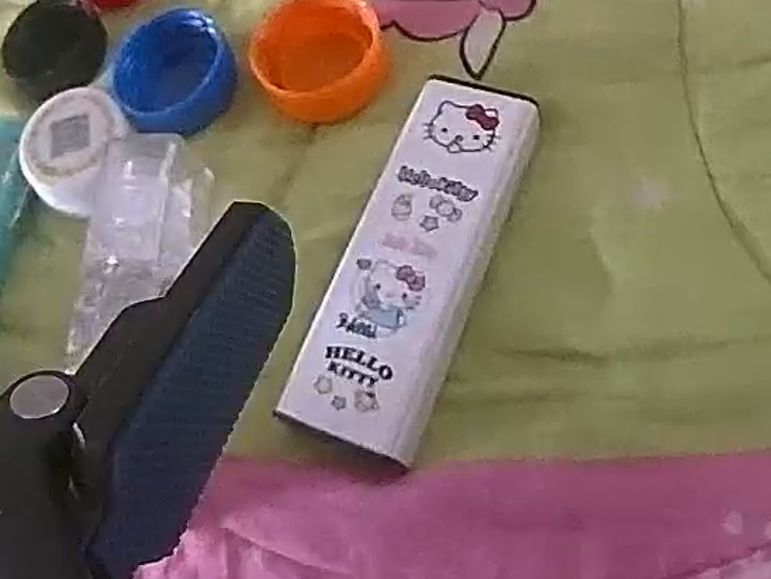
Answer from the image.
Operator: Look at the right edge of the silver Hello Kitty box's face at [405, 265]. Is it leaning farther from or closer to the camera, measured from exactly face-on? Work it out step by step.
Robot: Normal (right, down, forward): x=-0.26, y=-0.36, z=-0.90
Result: closer to the camera
